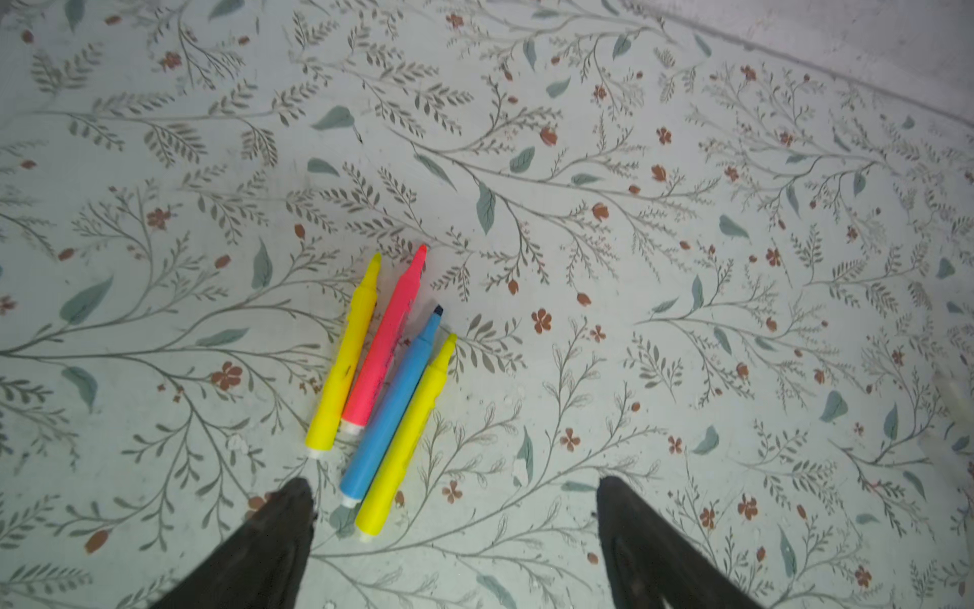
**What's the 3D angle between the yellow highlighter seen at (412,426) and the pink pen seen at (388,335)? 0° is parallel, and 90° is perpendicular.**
6 degrees

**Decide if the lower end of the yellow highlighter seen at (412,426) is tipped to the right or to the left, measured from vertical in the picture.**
to the left

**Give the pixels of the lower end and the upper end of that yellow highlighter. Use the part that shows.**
(361,538) and (454,333)

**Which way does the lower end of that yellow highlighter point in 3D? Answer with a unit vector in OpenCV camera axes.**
(-0.39, 0.86, -0.34)

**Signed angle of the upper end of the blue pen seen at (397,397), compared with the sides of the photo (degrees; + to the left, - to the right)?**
-26

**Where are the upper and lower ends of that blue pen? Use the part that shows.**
(441,306) and (345,506)

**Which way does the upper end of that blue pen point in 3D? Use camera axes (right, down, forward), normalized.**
(0.40, -0.86, 0.32)

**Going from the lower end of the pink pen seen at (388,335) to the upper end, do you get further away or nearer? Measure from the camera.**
further away

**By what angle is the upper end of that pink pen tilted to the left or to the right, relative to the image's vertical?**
22 degrees to the right

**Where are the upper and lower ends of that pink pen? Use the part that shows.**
(424,244) and (348,434)

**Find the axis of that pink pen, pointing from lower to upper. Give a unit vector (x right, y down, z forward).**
(0.30, -0.90, 0.32)

